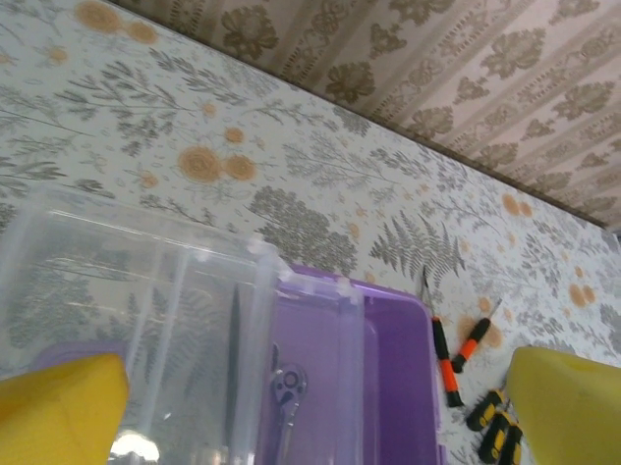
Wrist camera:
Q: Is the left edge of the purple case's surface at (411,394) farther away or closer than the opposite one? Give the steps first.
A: Normal (right, down, forward): (-0.87, -0.27, -0.42)
Result: farther away
